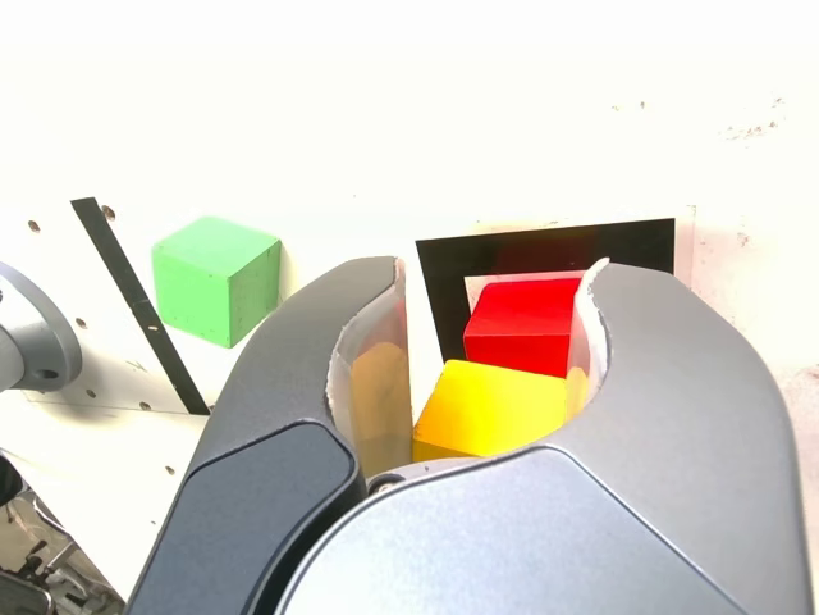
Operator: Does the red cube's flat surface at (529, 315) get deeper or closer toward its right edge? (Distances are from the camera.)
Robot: closer
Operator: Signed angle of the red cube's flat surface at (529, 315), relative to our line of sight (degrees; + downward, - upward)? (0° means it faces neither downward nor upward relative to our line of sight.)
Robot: -59
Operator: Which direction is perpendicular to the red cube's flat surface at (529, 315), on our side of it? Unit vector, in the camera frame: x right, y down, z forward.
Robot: (-0.19, -0.87, -0.46)
